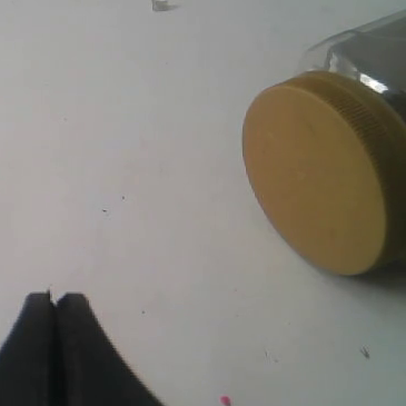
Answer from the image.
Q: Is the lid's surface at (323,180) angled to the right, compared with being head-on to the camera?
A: no
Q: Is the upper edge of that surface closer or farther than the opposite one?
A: closer
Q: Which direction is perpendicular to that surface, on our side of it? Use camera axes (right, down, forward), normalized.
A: [-0.83, 0.31, -0.46]
